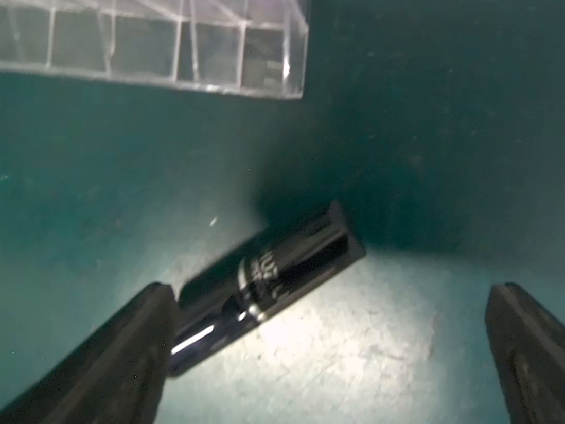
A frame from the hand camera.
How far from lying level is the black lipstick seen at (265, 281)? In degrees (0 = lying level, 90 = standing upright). 1 degree.
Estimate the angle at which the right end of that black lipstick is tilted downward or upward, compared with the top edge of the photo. Up by 31 degrees.
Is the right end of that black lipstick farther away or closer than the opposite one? Closer.
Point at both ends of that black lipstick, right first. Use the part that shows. (353, 227) and (159, 345)
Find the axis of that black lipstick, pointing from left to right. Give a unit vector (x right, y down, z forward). [0.84, -0.46, -0.28]
